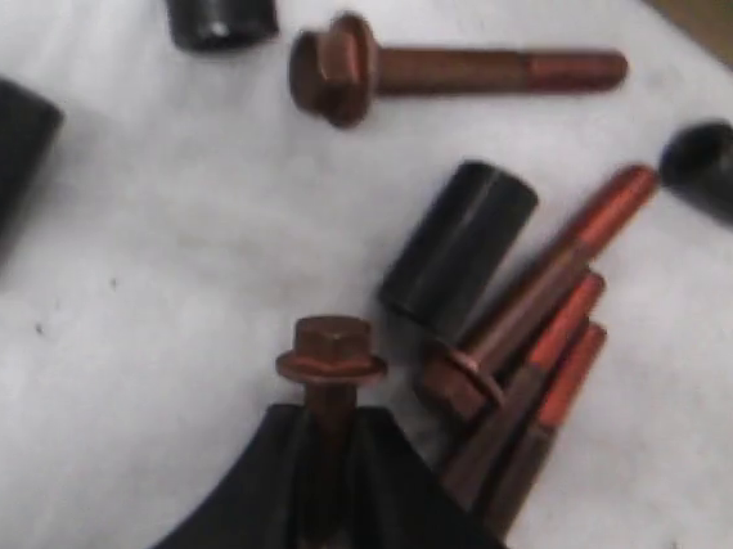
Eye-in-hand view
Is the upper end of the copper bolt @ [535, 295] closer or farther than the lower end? farther
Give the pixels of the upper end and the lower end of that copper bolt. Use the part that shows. [646, 165] and [436, 413]
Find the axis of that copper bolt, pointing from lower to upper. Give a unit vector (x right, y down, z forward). (0.65, -0.71, 0.27)
